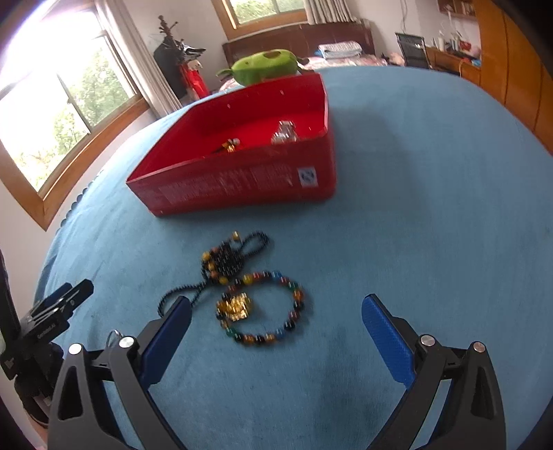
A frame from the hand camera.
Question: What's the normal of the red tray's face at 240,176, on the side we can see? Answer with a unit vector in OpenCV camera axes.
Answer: (-0.15, 0.78, -0.61)

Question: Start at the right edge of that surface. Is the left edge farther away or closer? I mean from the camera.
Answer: Farther away.

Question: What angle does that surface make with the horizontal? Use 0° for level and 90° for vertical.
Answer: 87°.

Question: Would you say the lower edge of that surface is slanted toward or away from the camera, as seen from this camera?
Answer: Away from the camera.

